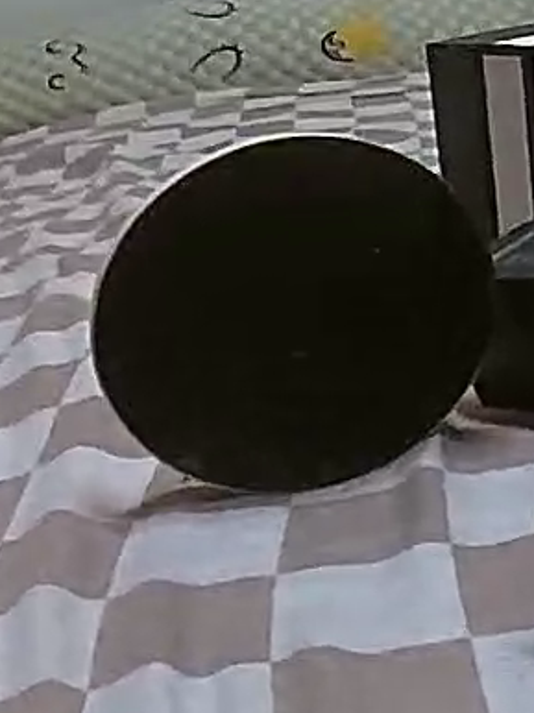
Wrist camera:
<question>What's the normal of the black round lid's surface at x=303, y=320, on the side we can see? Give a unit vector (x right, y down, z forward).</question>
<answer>[0.15, 0.24, -0.96]</answer>
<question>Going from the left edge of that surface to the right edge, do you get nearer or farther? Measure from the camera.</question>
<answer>Farther.</answer>
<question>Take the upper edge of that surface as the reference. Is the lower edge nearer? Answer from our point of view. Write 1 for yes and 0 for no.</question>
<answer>0</answer>
